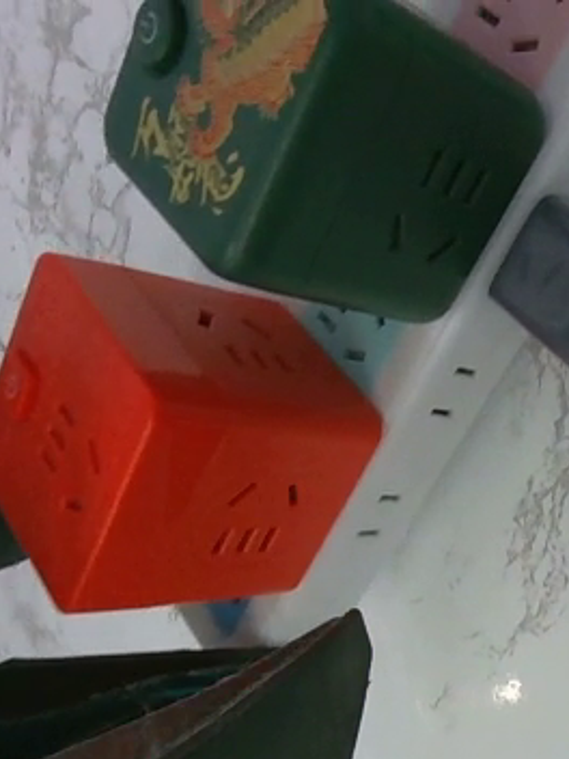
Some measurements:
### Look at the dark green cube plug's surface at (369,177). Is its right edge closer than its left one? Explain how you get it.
Normal (right, down, forward): x=0.46, y=0.56, z=-0.69
Result: no

